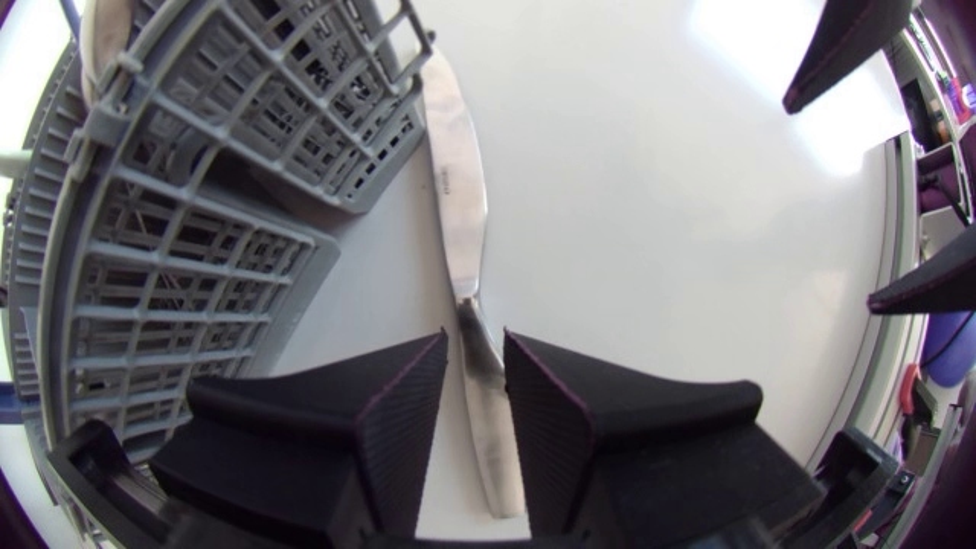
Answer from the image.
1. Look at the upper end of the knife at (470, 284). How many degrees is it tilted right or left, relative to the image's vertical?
8 degrees left
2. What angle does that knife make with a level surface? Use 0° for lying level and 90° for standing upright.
0 degrees
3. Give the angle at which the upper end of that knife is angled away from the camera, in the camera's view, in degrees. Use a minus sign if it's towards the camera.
2
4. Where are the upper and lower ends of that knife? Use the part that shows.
(438, 49) and (504, 517)
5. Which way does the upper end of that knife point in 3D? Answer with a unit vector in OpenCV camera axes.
x=-0.14, y=-0.99, z=0.04
